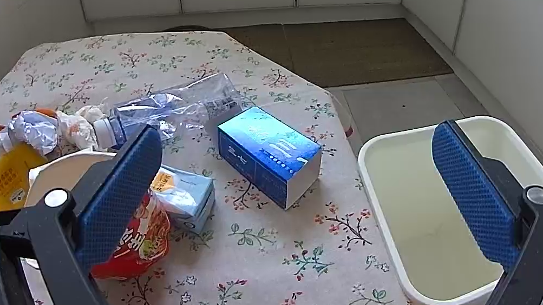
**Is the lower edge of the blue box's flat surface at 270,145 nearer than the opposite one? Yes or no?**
yes

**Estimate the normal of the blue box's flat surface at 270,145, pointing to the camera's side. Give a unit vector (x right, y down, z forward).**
[-0.06, -0.67, -0.74]

